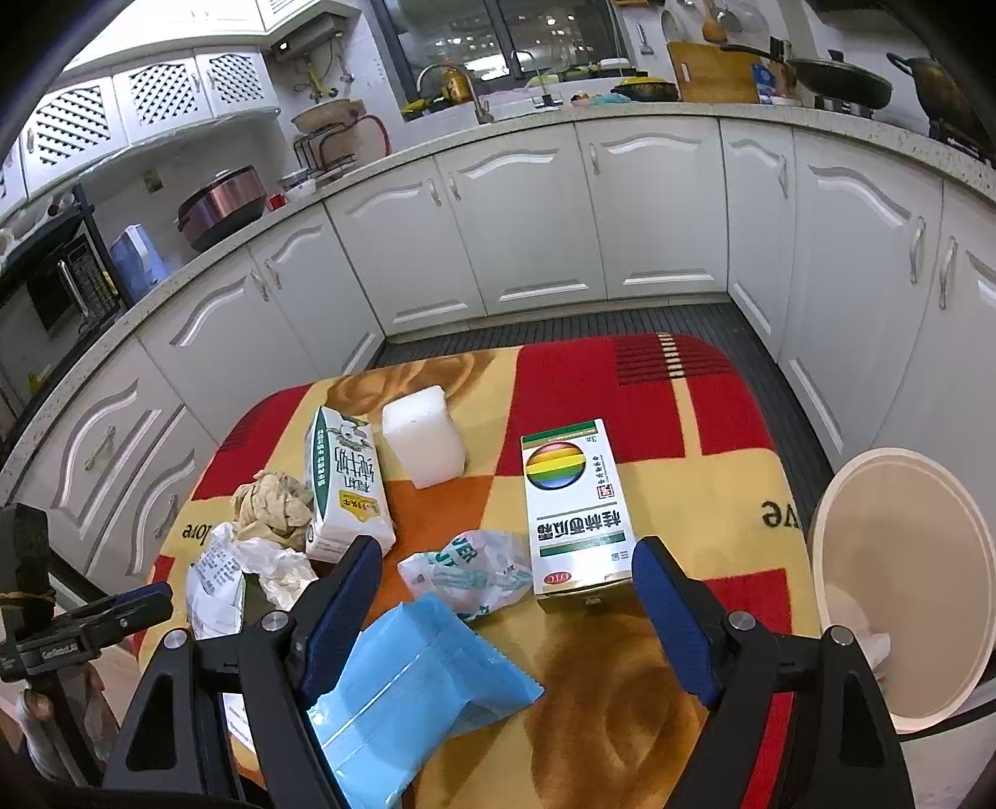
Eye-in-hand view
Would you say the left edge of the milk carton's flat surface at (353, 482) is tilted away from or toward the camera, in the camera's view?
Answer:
Toward the camera.
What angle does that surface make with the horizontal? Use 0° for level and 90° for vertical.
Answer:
56 degrees.
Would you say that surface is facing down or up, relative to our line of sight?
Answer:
Up.
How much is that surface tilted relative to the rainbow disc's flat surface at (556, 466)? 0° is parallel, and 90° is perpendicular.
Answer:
57 degrees.
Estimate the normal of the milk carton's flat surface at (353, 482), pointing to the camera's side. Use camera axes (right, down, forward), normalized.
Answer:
x=0.60, y=-0.76, z=-0.26
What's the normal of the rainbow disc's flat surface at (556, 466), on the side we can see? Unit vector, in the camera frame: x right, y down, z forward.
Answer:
x=-0.29, y=-0.73, z=-0.62
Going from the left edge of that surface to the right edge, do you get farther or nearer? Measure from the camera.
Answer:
Nearer.
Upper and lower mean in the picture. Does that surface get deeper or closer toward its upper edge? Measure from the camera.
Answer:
Deeper.
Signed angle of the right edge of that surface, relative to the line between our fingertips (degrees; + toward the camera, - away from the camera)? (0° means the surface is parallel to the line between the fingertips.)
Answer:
17
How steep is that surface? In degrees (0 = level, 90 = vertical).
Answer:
1 degree.
